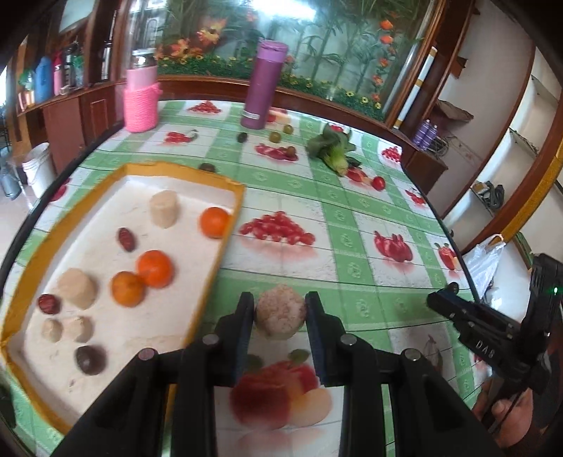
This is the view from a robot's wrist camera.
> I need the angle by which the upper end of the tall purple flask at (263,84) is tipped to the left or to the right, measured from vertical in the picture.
right by 17°
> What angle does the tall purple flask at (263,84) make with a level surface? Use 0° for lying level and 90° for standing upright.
89°
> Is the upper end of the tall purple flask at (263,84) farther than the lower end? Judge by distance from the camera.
no
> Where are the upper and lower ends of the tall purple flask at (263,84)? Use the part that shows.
(277,41) and (251,129)
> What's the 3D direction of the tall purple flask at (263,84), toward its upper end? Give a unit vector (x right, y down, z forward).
[0.29, -0.66, -0.70]
